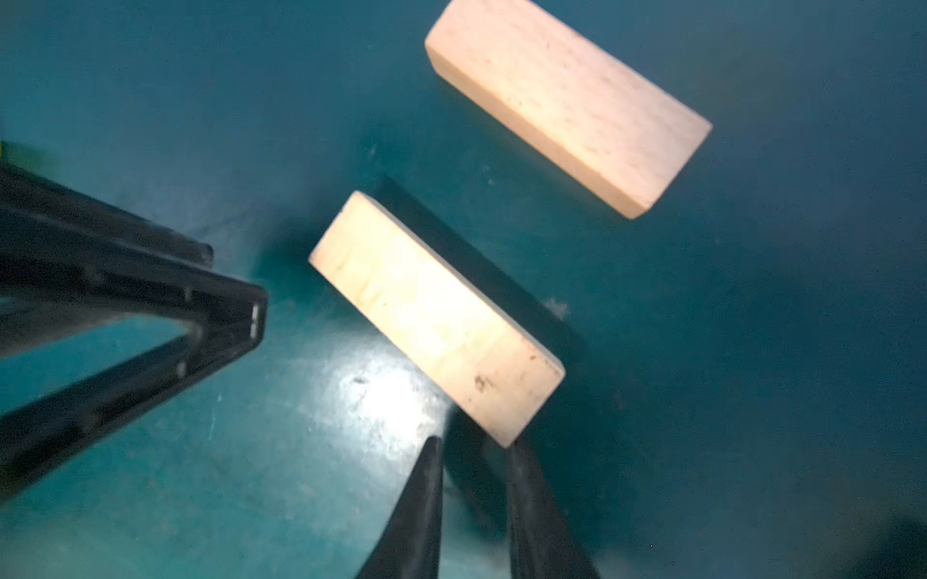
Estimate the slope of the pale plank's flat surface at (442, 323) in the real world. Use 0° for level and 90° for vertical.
0°.

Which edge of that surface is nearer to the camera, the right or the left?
The right edge.

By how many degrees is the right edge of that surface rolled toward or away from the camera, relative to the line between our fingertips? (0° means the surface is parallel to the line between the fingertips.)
Toward the camera by 10°.

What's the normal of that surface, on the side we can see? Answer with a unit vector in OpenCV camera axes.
(-0.17, 0.02, -0.99)

